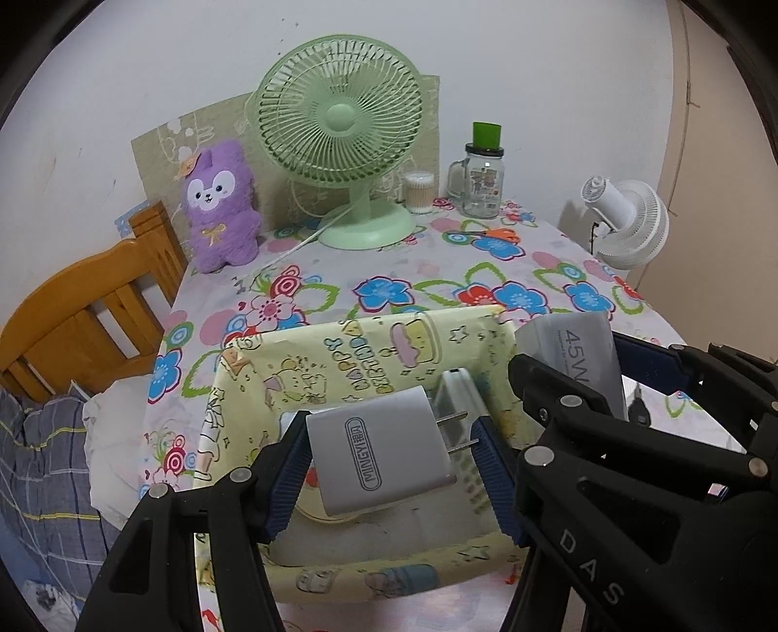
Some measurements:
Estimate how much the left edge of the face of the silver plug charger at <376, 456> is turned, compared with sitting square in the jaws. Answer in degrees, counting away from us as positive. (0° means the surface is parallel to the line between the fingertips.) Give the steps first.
Normal (right, down, forward): [-0.04, -0.62, -0.78]
Line between the fingertips: [1.00, 0.01, 0.00]
Result: 3
